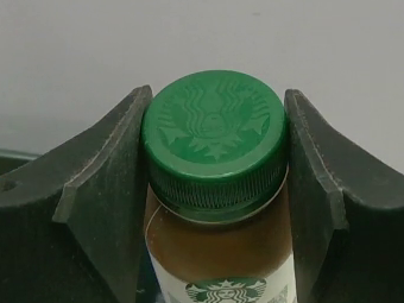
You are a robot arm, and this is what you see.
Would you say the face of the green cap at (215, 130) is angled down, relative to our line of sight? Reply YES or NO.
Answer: NO
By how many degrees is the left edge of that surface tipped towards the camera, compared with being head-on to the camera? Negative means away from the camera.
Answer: -8
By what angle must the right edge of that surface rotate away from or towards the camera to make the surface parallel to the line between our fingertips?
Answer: Turn it away from the camera by 4°
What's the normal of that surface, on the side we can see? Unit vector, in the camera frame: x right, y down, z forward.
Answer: (-0.12, -0.59, -0.80)
